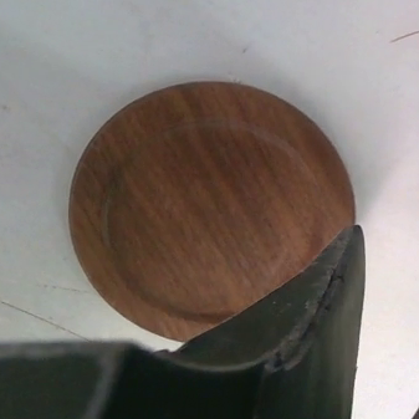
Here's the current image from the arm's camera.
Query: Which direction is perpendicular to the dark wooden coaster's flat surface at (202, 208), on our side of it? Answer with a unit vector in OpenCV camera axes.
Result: x=-0.15, y=0.28, z=-0.95
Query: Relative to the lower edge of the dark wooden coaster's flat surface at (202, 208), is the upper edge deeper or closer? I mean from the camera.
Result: Closer.
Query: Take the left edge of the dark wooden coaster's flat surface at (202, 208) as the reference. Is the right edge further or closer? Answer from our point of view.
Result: Closer.
